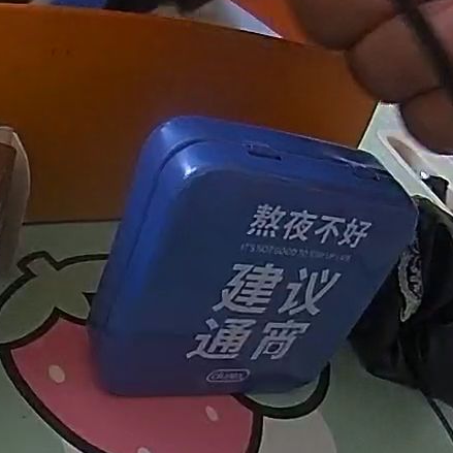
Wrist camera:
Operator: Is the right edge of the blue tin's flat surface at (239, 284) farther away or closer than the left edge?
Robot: Farther away.
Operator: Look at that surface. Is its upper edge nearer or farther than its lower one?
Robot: Nearer.
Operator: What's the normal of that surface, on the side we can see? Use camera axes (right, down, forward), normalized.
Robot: x=0.36, y=0.62, z=-0.70
